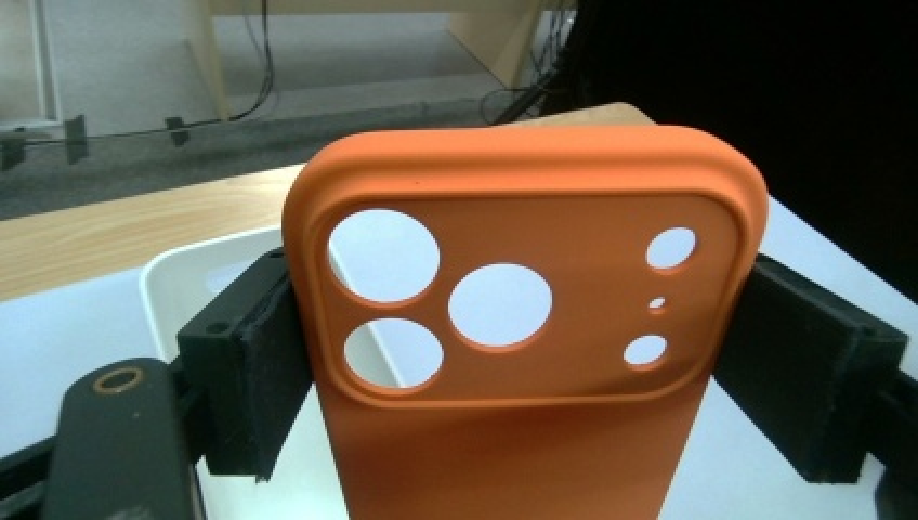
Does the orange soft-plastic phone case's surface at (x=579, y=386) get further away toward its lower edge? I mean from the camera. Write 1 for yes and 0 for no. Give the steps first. Normal (right, down, forward): [0.03, 0.48, -0.87]
Result: 1
